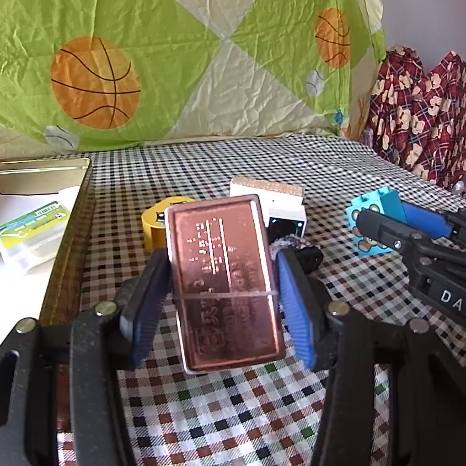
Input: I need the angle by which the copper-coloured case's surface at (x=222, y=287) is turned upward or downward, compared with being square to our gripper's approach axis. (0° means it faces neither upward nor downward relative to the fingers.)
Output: up by 38°
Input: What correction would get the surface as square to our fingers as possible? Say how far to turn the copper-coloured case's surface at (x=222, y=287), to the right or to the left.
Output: 0°
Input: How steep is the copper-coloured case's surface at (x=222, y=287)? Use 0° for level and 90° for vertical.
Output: 43°
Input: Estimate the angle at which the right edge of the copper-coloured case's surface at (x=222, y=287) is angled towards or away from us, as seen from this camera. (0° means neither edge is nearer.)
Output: away by 1°
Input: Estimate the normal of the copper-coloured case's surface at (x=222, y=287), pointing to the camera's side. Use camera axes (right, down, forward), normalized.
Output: x=0.05, y=-0.22, z=-0.97
